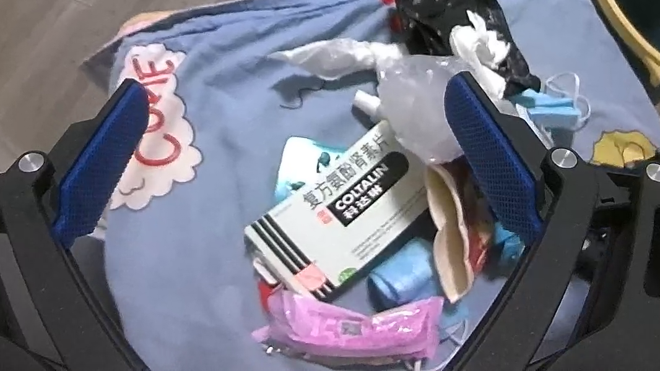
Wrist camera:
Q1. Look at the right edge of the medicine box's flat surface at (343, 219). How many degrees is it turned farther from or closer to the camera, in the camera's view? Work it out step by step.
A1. Normal (right, down, forward): x=0.08, y=-0.14, z=-0.99
Result: farther by 6 degrees

